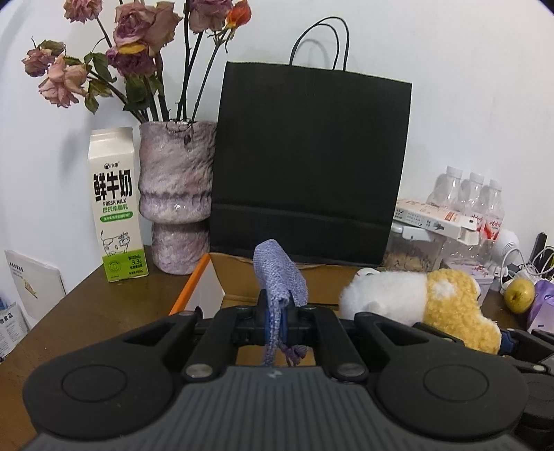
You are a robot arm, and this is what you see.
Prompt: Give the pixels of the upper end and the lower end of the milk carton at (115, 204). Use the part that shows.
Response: (112, 128) and (127, 279)

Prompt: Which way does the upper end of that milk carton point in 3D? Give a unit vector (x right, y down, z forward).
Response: (0.06, -0.95, -0.32)

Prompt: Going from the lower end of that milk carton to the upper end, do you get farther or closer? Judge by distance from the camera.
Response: Closer

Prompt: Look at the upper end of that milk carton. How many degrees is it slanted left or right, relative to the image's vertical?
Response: 6° left

